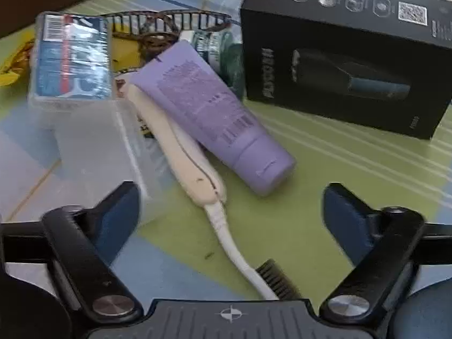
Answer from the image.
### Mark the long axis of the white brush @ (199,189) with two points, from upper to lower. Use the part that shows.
(132,71) and (271,303)

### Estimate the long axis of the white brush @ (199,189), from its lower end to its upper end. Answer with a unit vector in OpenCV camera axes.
(-0.50, -0.78, 0.38)

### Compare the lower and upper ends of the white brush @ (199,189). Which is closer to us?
The lower end.

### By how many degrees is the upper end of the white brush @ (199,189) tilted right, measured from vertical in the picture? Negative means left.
-31

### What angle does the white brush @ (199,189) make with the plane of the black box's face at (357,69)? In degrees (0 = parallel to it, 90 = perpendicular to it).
40 deg.

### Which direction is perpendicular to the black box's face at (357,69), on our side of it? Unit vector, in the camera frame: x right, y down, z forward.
(-0.35, 0.82, -0.46)

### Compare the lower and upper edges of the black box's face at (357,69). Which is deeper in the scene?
The lower edge.

